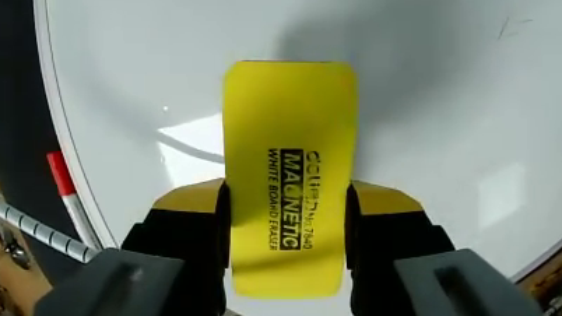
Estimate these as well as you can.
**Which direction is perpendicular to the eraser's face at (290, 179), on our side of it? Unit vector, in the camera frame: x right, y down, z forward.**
x=0.00, y=0.29, z=-0.96

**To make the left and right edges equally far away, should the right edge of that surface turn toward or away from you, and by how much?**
turn it toward me by 2 degrees

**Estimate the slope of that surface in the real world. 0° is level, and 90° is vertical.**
3 degrees

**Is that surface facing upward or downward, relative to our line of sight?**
down

